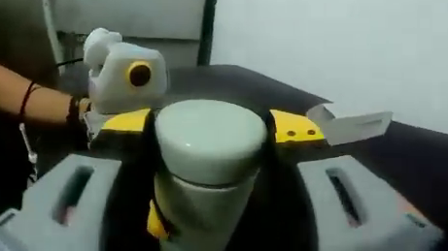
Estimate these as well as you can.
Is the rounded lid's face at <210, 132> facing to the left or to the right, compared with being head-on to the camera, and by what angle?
right by 3°

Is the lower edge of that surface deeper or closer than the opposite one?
closer

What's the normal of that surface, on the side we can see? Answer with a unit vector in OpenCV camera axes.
[0.06, -0.80, -0.60]

